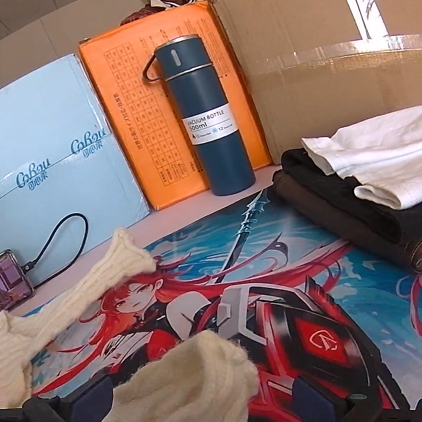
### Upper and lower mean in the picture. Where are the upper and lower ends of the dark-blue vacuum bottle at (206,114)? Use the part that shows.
(172,39) and (238,192)

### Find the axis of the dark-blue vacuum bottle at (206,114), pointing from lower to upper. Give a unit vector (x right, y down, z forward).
(-0.36, -0.87, -0.34)

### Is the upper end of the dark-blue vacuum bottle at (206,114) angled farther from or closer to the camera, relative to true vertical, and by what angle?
closer to the camera by 1 deg

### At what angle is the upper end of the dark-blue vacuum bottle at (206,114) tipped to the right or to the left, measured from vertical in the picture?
to the left by 23 deg

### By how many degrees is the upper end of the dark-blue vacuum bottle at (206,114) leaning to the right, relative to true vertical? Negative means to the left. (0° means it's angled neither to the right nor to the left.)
-1

